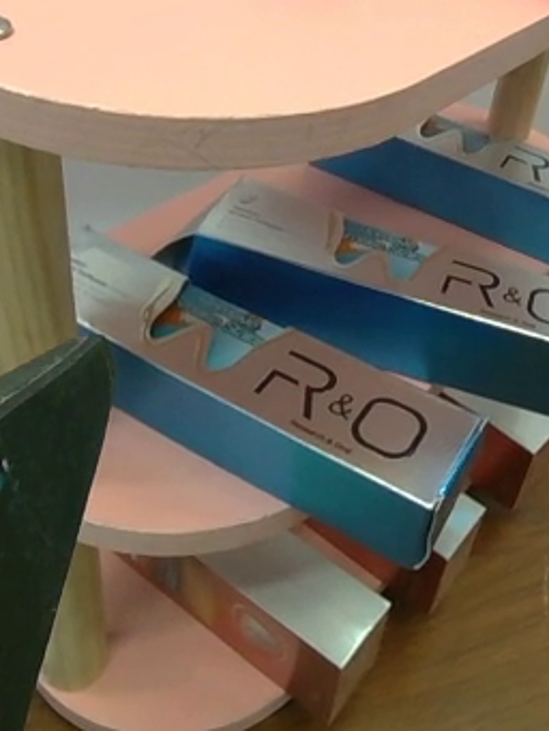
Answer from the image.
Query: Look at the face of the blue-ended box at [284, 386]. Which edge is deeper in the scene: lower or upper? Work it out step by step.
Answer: Normal (right, down, forward): (0.06, -0.69, -0.72)
Result: upper
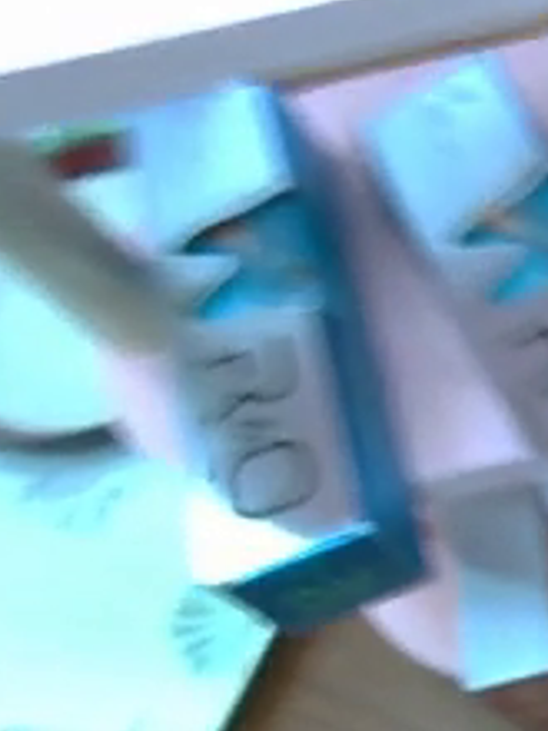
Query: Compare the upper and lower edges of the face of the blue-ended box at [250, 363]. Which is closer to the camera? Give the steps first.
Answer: Normal (right, down, forward): (-0.49, -0.53, -0.69)
Result: lower
